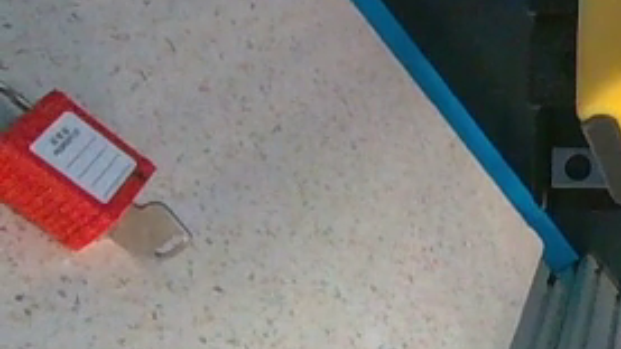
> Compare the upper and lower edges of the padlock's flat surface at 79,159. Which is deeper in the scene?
Upper.
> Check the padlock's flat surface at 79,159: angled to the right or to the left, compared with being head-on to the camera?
Right.
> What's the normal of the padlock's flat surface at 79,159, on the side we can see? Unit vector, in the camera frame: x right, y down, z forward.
(0.65, -0.51, -0.57)
